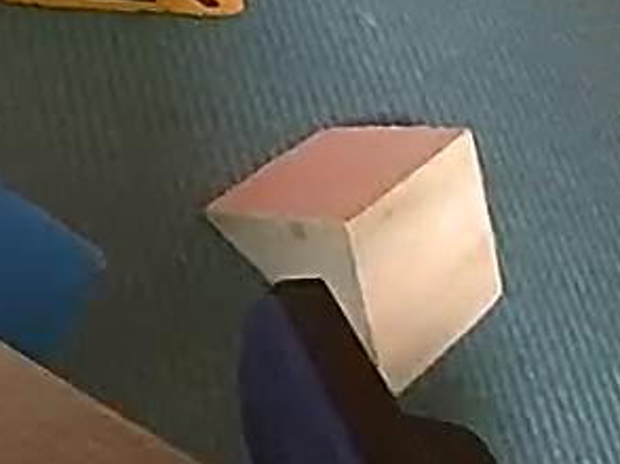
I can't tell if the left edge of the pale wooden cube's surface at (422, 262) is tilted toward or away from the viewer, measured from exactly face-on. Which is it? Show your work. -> Normal (right, down, forward): (0.73, 0.13, -0.67)
Result: Toward.
